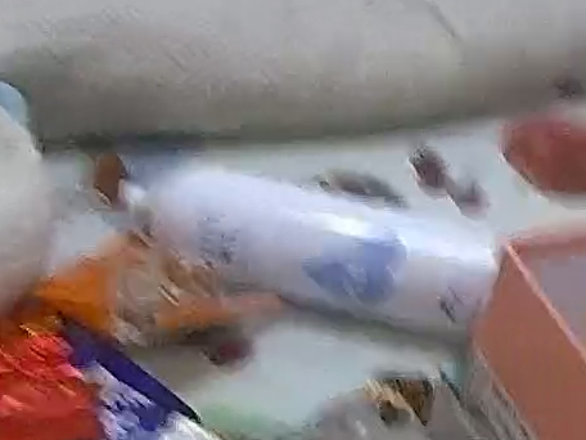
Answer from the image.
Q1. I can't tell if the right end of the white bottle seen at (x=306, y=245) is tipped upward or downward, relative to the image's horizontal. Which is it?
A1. Down.

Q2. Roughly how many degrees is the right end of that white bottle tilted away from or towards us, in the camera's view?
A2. Towards by 7°.

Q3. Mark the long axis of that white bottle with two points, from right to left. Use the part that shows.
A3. (x=490, y=297) and (x=123, y=192)

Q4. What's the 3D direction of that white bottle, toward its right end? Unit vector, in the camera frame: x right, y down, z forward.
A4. x=0.95, y=0.27, z=-0.15

